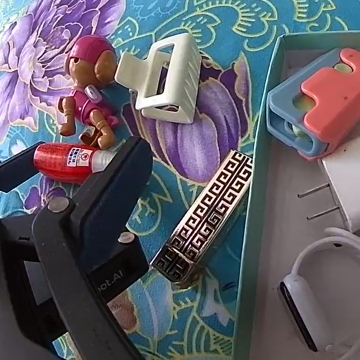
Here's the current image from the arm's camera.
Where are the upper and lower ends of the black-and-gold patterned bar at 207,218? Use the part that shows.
249,154 and 166,280
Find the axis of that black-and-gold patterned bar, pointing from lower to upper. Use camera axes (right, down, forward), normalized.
x=0.57, y=-0.82, z=0.04
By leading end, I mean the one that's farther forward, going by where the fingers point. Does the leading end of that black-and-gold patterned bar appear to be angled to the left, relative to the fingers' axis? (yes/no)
No
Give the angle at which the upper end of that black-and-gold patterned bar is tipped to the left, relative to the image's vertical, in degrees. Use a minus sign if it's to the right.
-33
